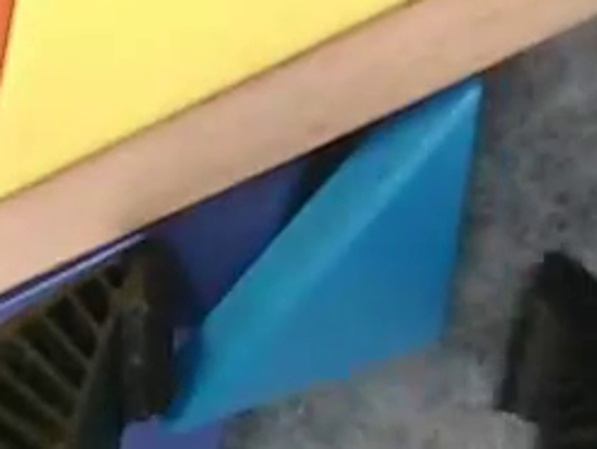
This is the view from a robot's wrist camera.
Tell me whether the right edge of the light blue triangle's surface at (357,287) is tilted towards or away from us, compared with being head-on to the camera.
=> away from us
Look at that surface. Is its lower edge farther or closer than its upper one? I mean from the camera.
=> farther
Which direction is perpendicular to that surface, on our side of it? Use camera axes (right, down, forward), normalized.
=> (0.40, 0.56, -0.72)
